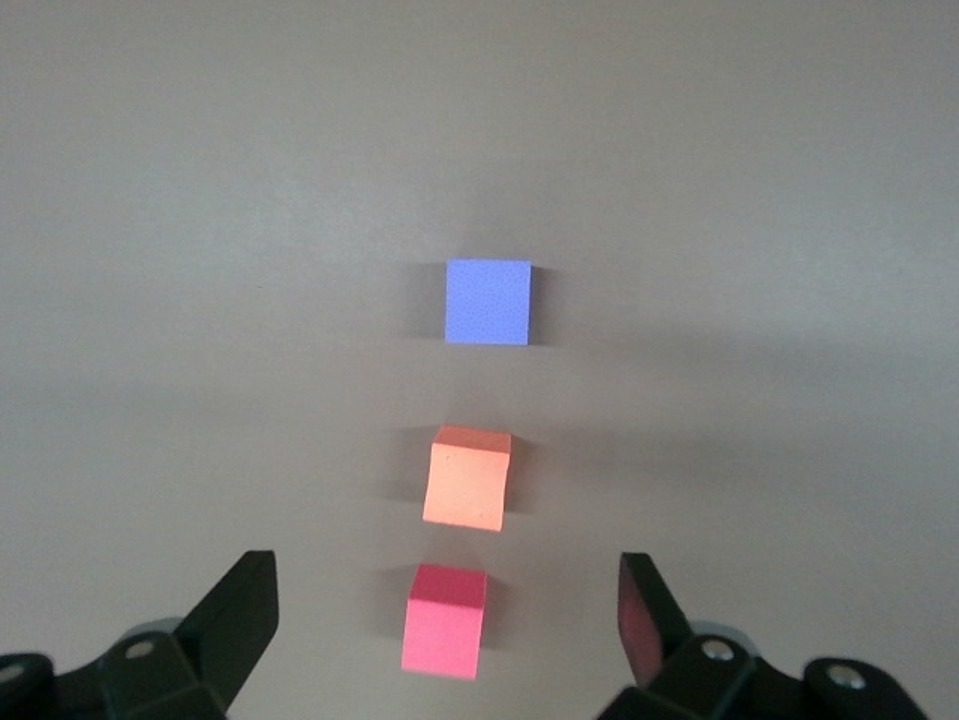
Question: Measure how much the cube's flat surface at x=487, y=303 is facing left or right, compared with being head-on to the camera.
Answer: 1 deg left

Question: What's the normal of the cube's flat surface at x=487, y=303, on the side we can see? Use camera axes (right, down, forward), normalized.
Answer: [-0.03, 0.14, -0.99]

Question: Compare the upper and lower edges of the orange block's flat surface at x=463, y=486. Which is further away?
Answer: lower

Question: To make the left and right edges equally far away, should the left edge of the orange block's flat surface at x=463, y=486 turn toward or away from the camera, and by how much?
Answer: 0 deg

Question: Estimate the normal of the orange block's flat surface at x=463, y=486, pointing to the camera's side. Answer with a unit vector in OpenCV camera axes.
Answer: [0.02, 0.09, -1.00]

